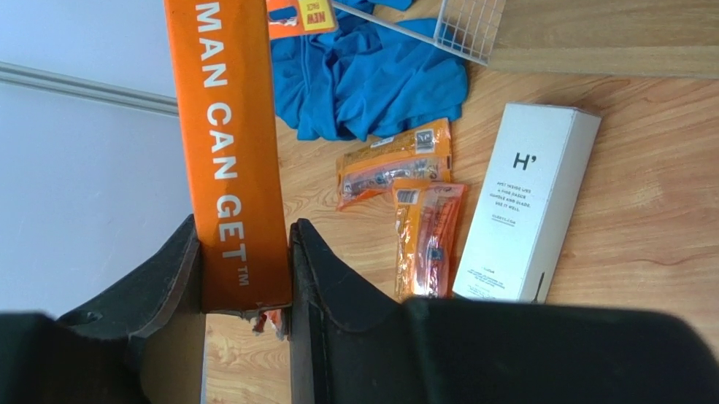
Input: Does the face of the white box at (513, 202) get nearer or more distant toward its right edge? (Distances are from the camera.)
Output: Nearer.
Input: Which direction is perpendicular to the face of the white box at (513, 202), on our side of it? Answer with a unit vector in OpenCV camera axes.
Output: [-0.74, -0.11, -0.66]
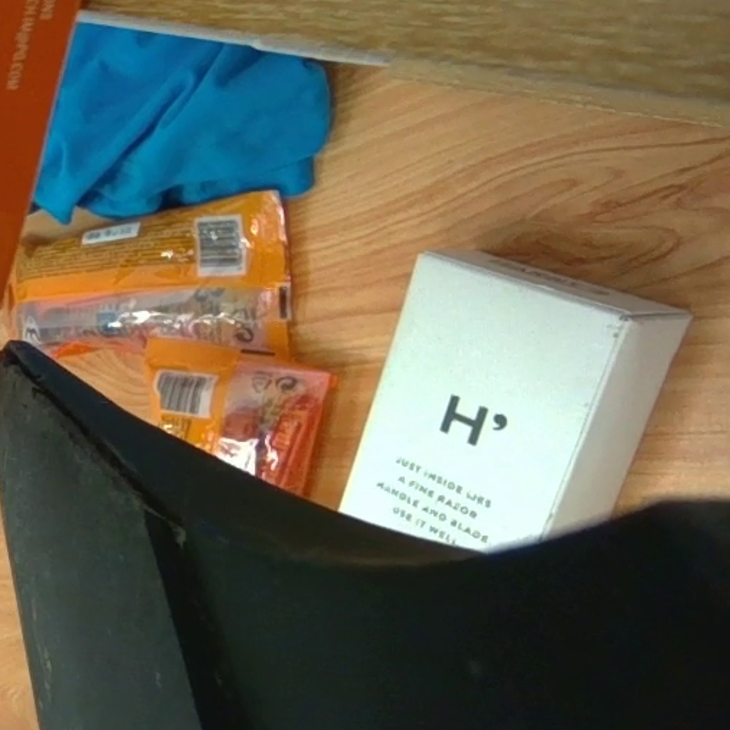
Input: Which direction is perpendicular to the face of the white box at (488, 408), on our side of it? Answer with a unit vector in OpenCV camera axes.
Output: [-0.53, 0.07, -0.85]
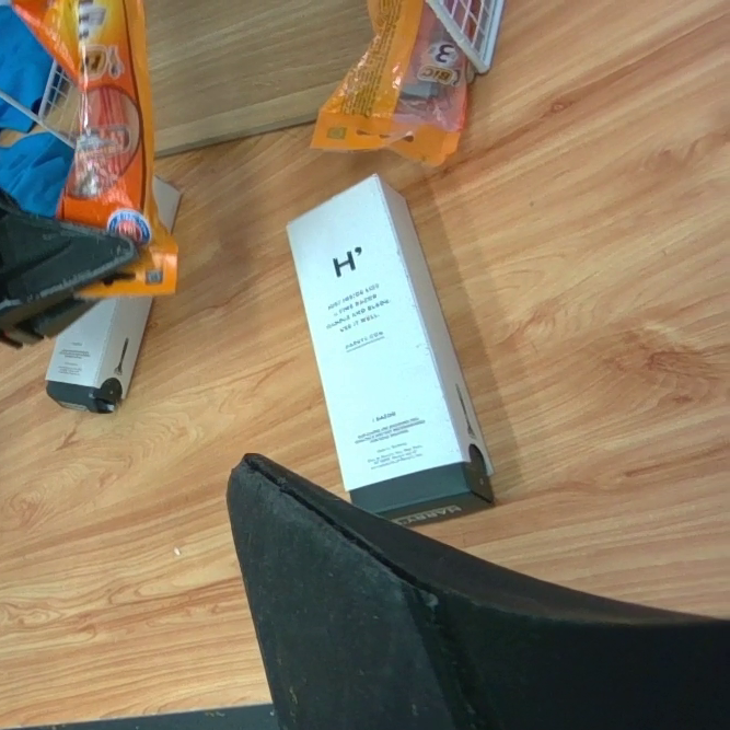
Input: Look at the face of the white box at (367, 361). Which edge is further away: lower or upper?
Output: The upper edge.
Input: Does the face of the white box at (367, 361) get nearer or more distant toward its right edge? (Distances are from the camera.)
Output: Nearer.
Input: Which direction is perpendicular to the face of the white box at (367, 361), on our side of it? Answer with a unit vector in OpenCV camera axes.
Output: [-0.45, -0.28, -0.85]
